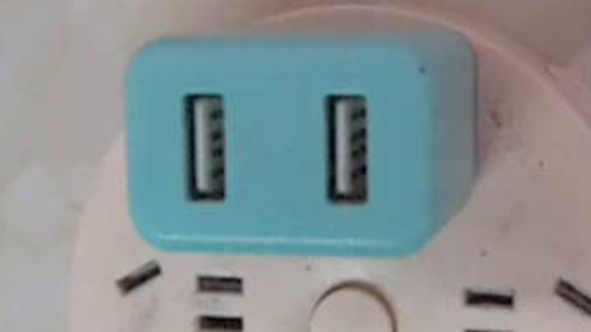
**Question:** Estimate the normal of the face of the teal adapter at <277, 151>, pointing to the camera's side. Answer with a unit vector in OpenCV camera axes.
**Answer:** [-0.27, 0.12, -0.95]

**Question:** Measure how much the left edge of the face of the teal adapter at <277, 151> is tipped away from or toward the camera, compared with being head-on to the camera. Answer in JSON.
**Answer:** {"direction": "away", "degrees": 17}

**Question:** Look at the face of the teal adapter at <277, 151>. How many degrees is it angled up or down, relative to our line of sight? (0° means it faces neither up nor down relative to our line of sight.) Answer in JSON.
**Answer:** {"direction": "down", "degrees": 7}

